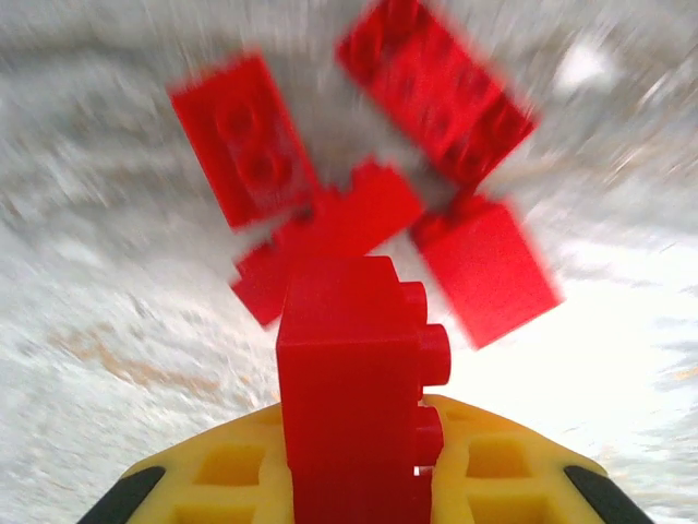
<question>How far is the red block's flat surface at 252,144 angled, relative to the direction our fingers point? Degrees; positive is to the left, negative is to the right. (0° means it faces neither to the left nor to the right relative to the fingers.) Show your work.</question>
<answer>Normal (right, down, forward): [-0.03, 0.23, -0.97]
Fingers: [0.02, -0.43, 0.90]
Result: 0</answer>
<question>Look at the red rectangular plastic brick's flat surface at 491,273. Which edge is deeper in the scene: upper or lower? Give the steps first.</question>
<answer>Normal (right, down, forward): [-0.05, 0.20, -0.98]
Result: the lower edge</answer>
